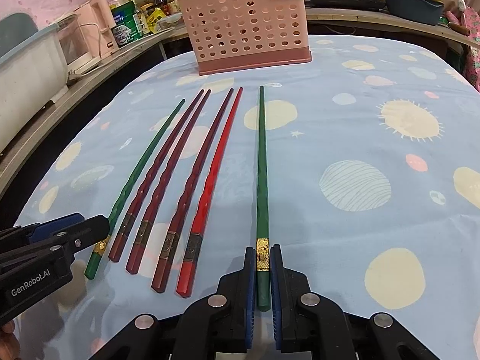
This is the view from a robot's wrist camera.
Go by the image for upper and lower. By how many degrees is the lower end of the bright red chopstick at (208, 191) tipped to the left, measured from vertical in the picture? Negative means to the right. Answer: 16
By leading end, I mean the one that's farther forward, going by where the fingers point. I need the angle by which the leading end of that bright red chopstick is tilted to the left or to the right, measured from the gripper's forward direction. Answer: right by 5 degrees
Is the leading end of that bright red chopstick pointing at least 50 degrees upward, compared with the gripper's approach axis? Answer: nope
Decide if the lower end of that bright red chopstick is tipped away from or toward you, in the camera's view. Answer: toward
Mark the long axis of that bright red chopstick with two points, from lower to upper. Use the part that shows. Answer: (182, 297) and (241, 87)
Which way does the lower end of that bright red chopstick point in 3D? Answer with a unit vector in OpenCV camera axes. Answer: (-0.13, 0.73, -0.67)
